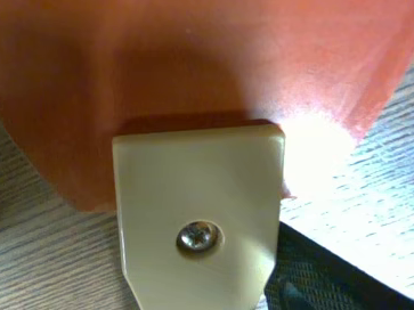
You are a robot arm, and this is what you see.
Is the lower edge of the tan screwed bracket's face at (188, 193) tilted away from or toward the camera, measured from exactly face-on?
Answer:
Away
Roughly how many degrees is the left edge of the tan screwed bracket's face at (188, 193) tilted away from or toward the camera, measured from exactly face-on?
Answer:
13 degrees toward
